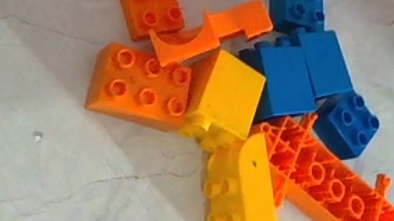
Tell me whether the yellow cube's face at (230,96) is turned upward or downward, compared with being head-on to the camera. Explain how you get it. Normal (right, down, forward): (0.48, -0.18, -0.86)
Result: Up.
